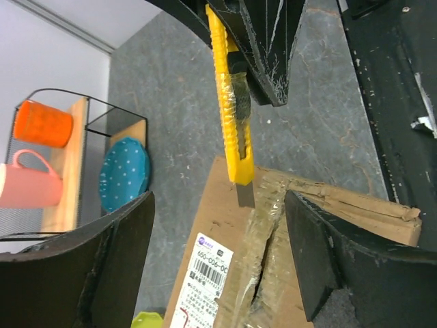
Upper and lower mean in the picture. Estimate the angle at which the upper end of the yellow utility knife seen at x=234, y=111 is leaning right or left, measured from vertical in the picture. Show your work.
Ends: upper x=221, y=2; lower x=245, y=207
Result: Left by 7°
